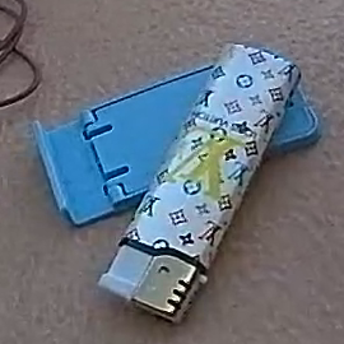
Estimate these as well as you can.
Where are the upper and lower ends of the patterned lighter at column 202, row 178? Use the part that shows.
column 259, row 44 and column 142, row 311
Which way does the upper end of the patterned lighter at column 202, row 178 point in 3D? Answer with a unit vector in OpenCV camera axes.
x=0.40, y=-0.84, z=0.38
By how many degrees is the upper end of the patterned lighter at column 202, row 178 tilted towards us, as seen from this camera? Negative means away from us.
-23
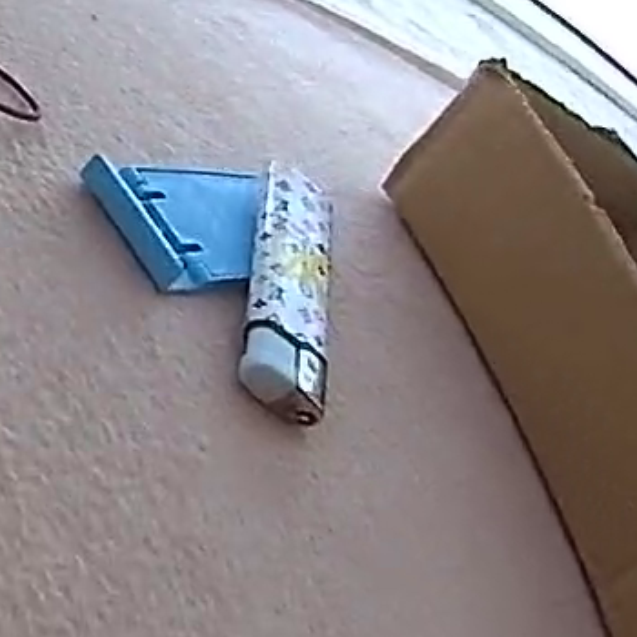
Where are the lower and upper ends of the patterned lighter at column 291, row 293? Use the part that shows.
column 274, row 417 and column 302, row 169
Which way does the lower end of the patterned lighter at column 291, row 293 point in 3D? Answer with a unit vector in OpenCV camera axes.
x=-0.10, y=0.65, z=-0.75
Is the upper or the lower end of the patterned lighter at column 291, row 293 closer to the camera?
The lower end.
